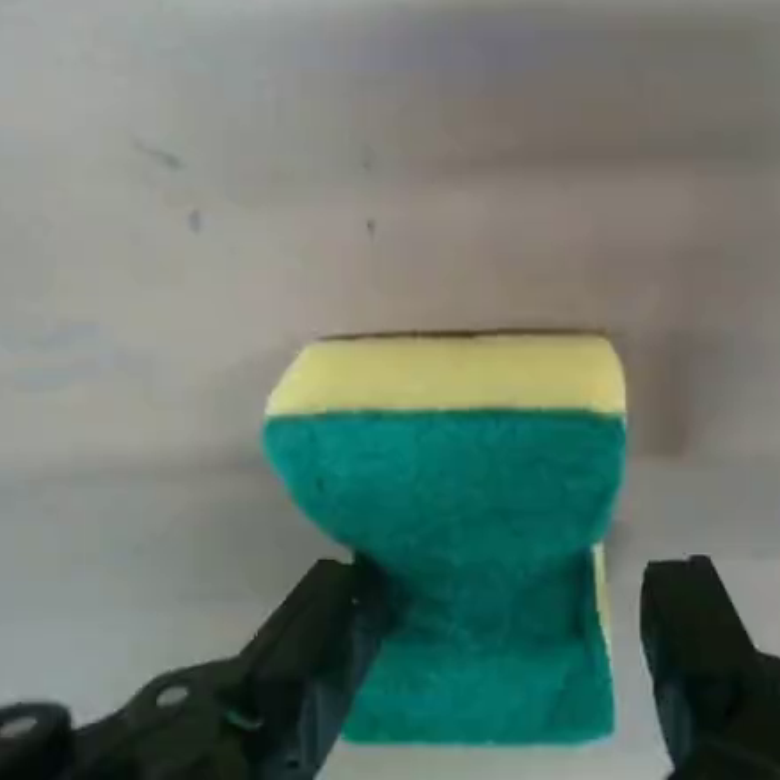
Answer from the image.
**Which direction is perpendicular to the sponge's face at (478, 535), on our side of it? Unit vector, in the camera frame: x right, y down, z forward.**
(-0.18, 0.53, -0.82)

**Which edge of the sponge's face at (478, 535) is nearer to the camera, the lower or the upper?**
upper

